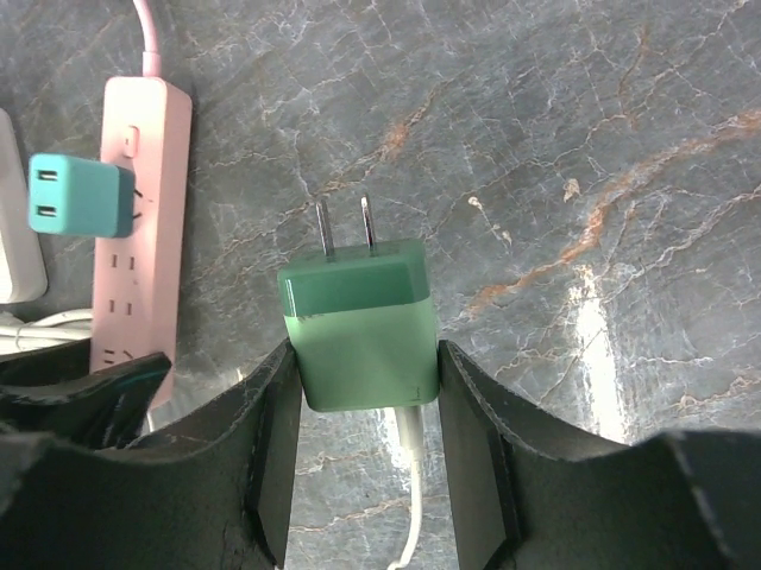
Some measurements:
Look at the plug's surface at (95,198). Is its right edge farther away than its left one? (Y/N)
Y
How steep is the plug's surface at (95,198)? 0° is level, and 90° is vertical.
80°.
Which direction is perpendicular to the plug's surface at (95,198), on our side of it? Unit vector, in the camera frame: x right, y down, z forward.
[0.87, 0.14, -0.48]
